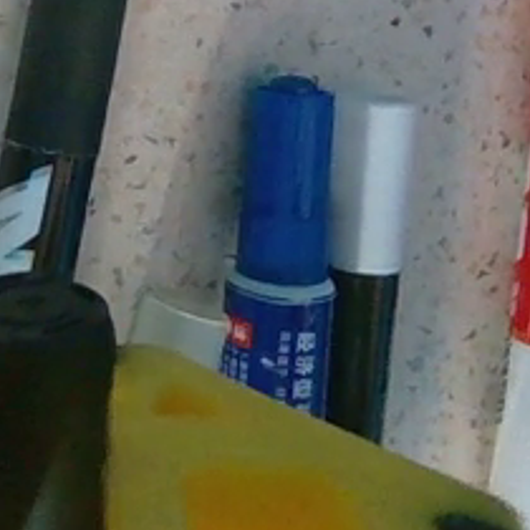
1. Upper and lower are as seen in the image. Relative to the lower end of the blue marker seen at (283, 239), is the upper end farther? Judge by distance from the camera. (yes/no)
no
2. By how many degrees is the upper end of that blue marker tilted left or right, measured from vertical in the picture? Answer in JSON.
{"direction": "right", "degrees": 4}
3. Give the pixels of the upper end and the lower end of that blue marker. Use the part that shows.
(293, 77) and (272, 408)
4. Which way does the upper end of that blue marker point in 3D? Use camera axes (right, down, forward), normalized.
(0.08, -0.98, -0.20)
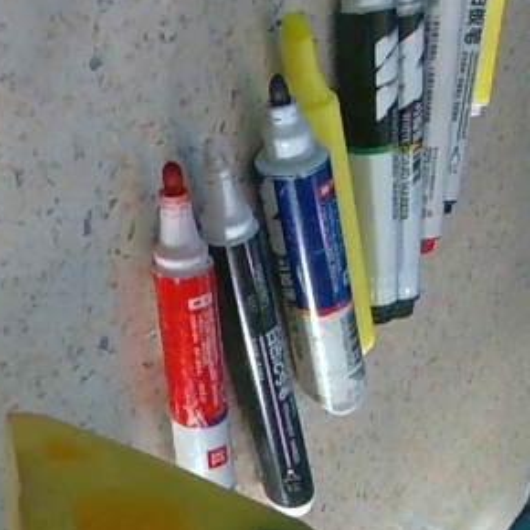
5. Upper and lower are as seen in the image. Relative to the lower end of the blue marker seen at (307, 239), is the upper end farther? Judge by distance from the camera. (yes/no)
no
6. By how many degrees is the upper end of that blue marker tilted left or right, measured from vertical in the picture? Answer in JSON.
{"direction": "left", "degrees": 10}
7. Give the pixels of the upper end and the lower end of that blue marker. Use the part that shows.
(277, 75) and (338, 414)
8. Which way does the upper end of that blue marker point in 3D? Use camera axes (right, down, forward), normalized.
(-0.14, -0.80, -0.58)
